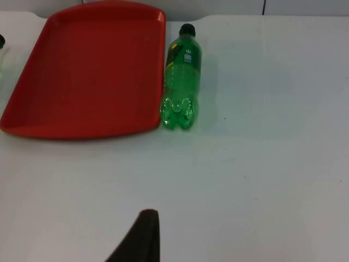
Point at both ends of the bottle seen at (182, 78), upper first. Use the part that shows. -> (188, 23) and (177, 129)
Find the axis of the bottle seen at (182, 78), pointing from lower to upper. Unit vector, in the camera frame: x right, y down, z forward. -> x=0.09, y=-0.81, z=0.57
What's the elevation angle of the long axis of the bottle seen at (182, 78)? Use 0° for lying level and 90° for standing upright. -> 6 deg
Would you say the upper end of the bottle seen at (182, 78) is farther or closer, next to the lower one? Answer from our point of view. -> Farther
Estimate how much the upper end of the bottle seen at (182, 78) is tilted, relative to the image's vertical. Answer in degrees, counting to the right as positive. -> 6
